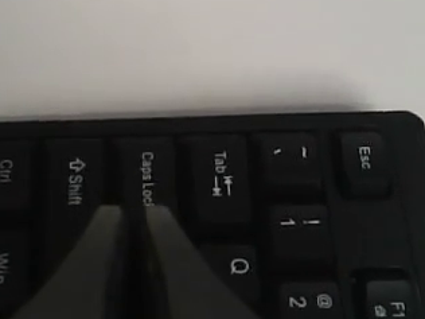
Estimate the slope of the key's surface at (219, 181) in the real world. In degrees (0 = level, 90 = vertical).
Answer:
3 degrees
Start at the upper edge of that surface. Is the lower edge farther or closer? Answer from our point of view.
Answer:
closer
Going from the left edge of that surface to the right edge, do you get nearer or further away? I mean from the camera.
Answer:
further away
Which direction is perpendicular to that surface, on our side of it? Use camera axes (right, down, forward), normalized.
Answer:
[0.12, -0.37, -0.92]
